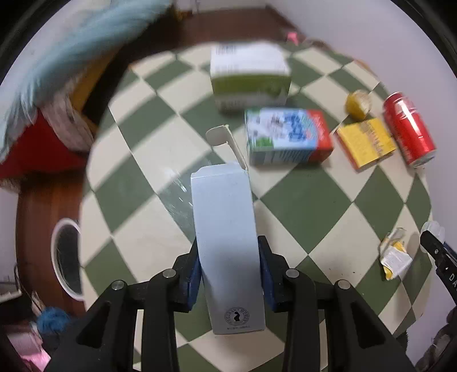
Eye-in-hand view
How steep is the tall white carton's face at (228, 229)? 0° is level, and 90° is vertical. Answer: 8 degrees
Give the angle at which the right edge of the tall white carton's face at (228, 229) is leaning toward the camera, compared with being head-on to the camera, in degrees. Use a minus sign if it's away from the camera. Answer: 2
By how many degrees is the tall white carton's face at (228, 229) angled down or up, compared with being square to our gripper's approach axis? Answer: up by 22 degrees
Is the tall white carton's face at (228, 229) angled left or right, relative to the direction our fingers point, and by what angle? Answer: left by 2 degrees
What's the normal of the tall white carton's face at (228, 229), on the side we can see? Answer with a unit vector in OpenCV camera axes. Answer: [-0.04, -0.17, -0.99]
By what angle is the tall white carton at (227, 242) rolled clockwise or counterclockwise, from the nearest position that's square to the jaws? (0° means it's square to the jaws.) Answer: counterclockwise by 7 degrees
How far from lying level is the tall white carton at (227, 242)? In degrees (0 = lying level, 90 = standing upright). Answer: 7 degrees
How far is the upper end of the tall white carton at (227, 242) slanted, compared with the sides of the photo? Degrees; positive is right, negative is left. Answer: -7
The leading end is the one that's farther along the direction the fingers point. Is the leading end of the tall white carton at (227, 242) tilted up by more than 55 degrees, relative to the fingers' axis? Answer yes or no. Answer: yes
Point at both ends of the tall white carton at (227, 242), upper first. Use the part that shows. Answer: (217, 149) and (238, 333)
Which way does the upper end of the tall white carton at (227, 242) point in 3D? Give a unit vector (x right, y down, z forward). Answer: [-0.11, -0.98, 0.18]
